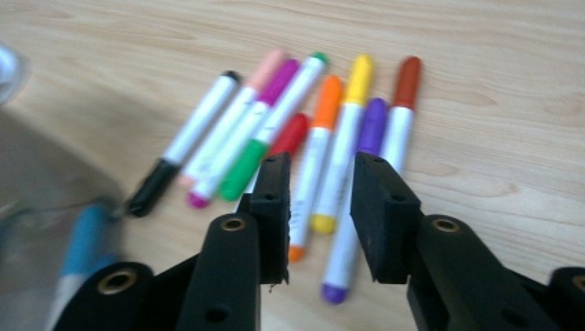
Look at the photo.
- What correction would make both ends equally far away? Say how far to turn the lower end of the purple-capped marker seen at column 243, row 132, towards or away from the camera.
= turn it away from the camera by 14 deg
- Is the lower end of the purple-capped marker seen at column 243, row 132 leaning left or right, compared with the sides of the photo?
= left
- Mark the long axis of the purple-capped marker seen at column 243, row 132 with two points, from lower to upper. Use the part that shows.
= column 193, row 207 and column 294, row 59
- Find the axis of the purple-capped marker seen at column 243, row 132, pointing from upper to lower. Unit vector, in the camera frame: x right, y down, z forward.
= [-0.52, 0.83, -0.22]
